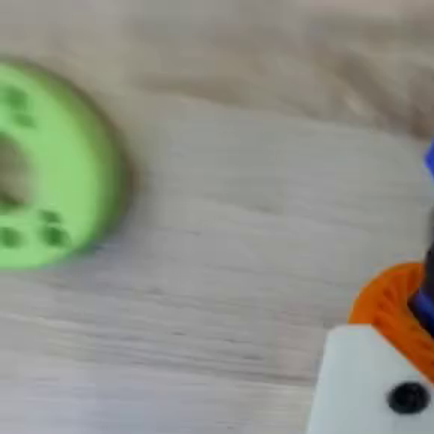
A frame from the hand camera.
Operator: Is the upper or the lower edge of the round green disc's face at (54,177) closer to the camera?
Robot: the upper edge
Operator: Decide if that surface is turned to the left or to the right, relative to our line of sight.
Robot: to the left
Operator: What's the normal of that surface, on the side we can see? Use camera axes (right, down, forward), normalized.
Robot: x=-0.37, y=0.24, z=-0.90
